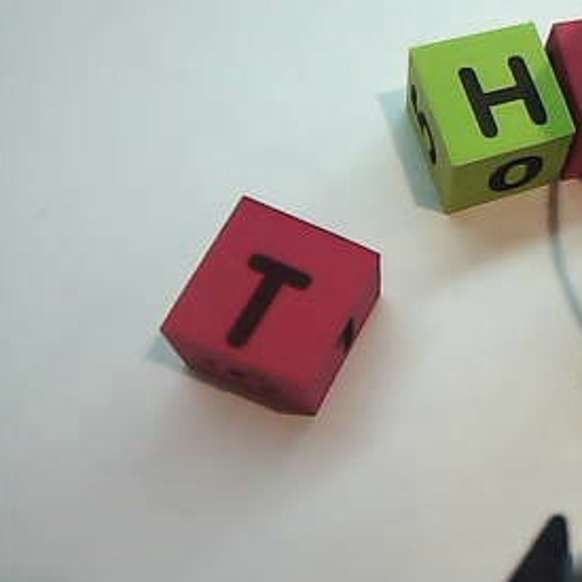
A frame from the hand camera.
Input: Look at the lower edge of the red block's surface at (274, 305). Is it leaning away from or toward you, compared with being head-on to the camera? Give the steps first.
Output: Normal (right, down, forward): x=-0.07, y=-0.29, z=-0.96
Result: toward me
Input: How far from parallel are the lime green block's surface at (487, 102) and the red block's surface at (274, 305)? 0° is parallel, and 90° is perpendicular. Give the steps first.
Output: Normal (right, down, forward): x=-0.08, y=-0.28, z=-0.96
Other normal: x=-0.07, y=-0.29, z=-0.96
Result: 1 degree
